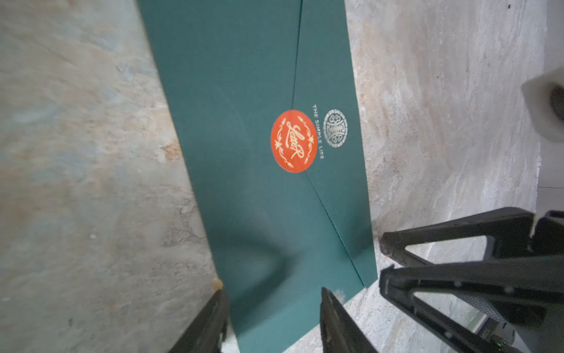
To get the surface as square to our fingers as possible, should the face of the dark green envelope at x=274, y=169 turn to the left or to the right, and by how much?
turn it 29° left
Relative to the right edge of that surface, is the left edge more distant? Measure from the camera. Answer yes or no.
no
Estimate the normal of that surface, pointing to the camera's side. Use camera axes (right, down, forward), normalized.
(0.49, 0.06, -0.87)
